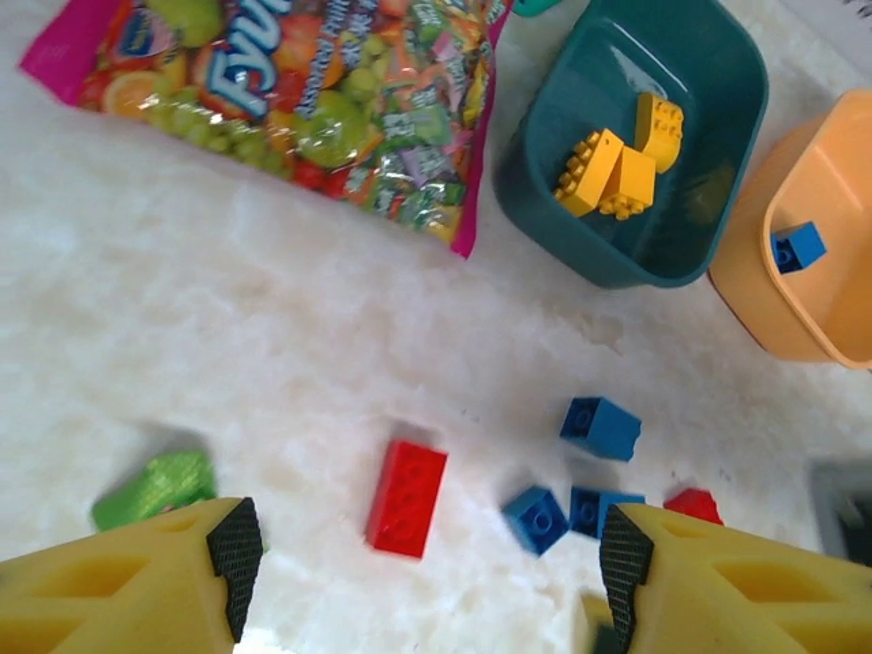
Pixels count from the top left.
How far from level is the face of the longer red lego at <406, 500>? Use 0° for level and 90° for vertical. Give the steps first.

Normal (right, down, forward): [0.36, -0.12, -0.93]
Up: [0.38, -0.14, -0.92]
Result: 1 degree

